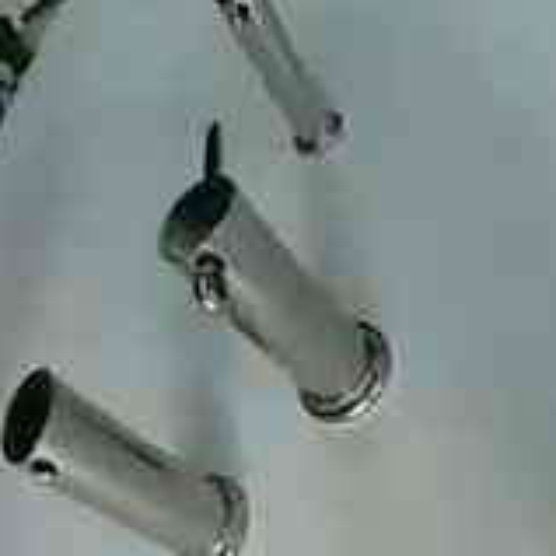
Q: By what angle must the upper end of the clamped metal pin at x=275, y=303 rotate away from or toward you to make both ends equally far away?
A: Turn it away from me by 43 degrees
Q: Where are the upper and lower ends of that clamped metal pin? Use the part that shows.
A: x=182, y=200 and x=375, y=402
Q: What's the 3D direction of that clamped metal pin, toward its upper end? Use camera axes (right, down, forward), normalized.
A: x=-0.53, y=-0.54, z=-0.65
